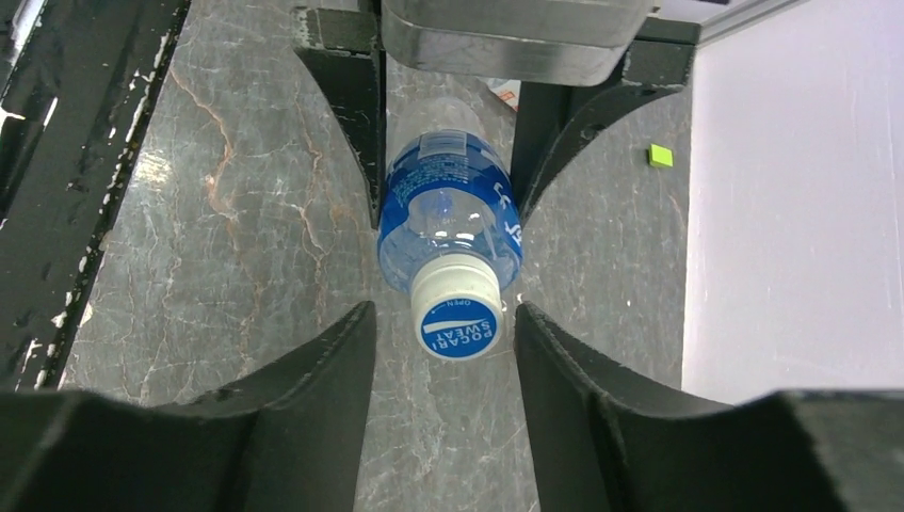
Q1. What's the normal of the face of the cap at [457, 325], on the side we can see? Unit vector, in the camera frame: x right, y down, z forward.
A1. (0.08, 0.44, -0.89)

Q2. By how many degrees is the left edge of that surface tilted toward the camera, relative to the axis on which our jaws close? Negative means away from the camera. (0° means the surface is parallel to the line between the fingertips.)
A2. 5

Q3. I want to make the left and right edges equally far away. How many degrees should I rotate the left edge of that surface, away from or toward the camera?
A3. turn it away from the camera by 7 deg

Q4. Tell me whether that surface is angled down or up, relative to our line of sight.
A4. down

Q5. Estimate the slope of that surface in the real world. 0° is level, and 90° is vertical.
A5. 44 deg

